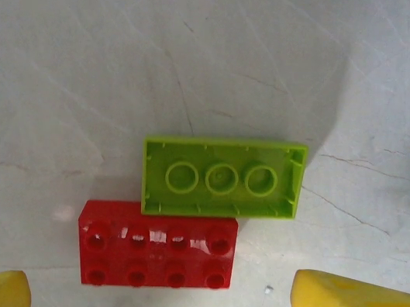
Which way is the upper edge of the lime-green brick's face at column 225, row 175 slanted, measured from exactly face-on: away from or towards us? Towards
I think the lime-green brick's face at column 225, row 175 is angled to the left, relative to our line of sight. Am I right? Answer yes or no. No
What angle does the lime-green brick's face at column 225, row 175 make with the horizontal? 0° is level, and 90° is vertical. 4 deg
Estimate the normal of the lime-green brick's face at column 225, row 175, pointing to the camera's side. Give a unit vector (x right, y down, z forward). [0.18, 0.18, -0.97]
